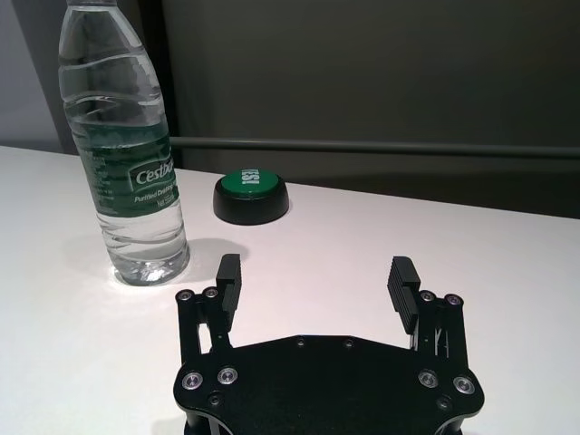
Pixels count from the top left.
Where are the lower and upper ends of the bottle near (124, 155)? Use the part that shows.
(157, 283) and (85, 0)

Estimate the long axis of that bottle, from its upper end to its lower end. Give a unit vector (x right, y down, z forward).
[0.02, 0.88, 0.48]

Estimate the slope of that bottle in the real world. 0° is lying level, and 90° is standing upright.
88 deg

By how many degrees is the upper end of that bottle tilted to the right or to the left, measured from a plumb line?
0 deg

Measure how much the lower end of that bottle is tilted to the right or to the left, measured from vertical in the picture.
14 deg to the right

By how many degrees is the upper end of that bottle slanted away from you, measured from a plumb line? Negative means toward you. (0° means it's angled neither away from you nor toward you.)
2

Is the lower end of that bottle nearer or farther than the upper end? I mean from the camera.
farther

